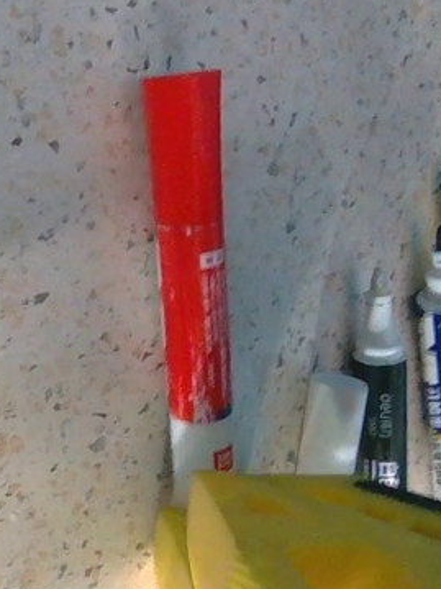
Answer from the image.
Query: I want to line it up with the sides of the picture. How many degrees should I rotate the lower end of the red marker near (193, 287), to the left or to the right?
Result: turn it left by 4°
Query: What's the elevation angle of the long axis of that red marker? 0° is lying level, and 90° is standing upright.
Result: 2°
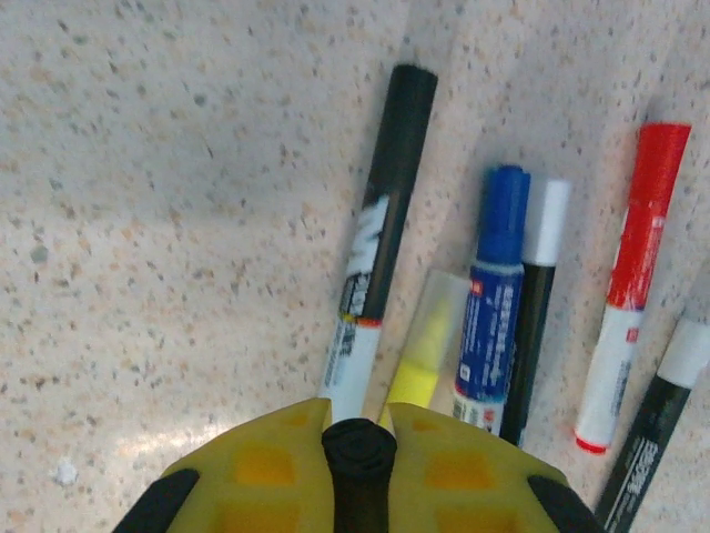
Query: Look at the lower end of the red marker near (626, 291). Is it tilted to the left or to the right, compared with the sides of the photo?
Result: left
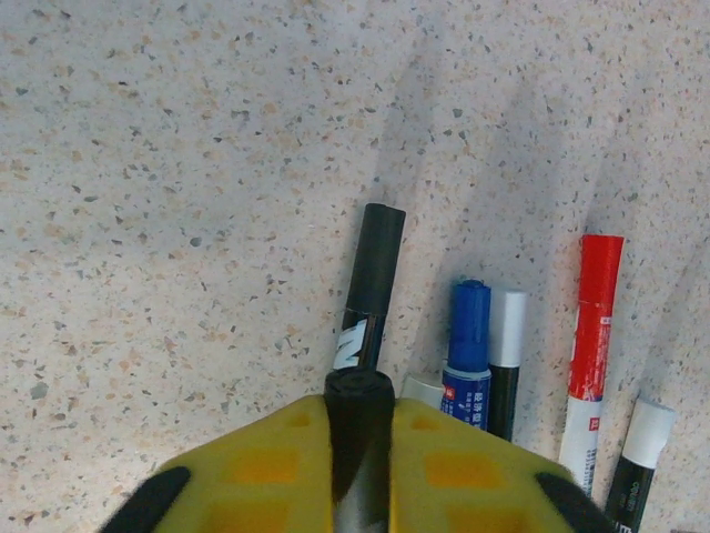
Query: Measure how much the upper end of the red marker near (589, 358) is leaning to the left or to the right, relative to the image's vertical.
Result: right by 6°
